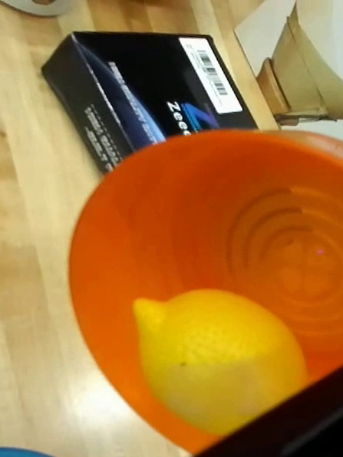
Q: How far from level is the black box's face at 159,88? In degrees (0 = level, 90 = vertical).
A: 2°
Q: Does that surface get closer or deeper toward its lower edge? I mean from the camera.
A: closer
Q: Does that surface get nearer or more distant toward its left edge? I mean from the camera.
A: nearer
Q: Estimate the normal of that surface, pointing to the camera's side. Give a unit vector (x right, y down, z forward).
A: [0.51, -0.46, -0.73]
